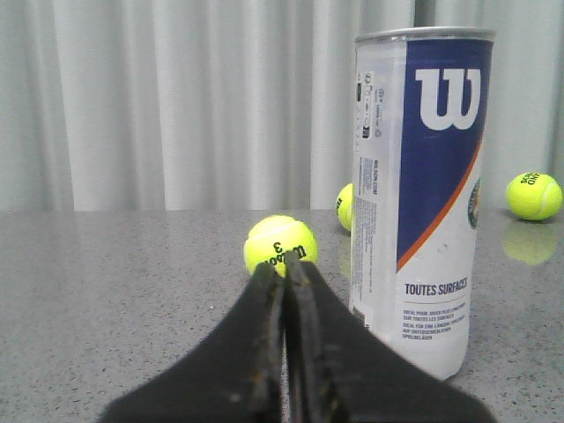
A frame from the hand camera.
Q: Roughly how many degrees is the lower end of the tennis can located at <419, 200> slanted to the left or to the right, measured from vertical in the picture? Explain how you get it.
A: Ends: lower <407, 372>; upper <432, 26>
Result: 4° to the left.
